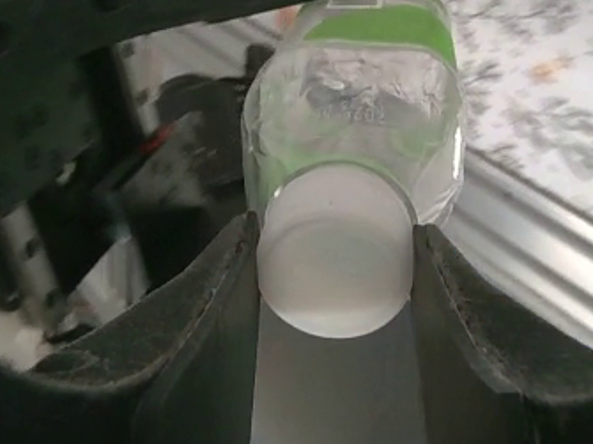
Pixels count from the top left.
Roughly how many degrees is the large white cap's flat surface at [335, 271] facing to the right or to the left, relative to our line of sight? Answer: 0°
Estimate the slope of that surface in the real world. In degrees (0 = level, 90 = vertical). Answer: 50°
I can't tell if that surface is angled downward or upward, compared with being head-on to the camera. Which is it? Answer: Down
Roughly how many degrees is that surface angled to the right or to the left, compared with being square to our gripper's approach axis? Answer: 1° right
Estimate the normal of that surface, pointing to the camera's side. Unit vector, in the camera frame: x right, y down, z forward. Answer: x=-0.05, y=0.38, z=-0.92
